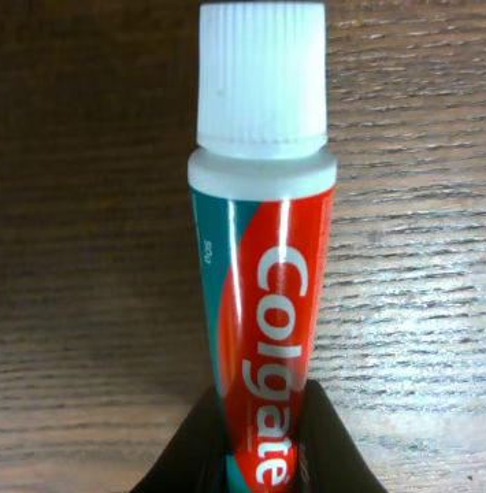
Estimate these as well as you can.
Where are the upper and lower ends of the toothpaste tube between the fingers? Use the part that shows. (265, 2) and (258, 491)
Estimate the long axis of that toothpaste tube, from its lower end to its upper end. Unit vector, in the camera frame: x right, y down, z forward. x=0.00, y=-0.95, z=-0.30
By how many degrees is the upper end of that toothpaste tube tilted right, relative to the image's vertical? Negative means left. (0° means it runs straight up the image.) 1
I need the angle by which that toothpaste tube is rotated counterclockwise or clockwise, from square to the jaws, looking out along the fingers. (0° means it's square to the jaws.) 0°.
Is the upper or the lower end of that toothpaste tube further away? The lower end.
